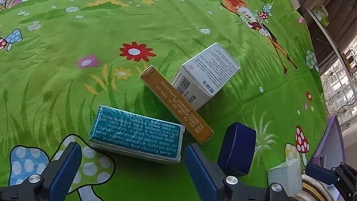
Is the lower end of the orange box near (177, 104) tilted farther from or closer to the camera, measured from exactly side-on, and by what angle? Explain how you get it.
Ends: lower (208, 139); upper (145, 69)
Axis, upper to lower (right, down, forward): x=0.68, y=0.73, z=-0.07
Result: Closer by 4°

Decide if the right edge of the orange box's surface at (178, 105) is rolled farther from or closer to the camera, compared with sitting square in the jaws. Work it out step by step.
Normal (right, down, forward): x=0.09, y=-0.18, z=-0.98
Line between the fingertips: x=0.96, y=0.01, z=0.28
Result: Closer

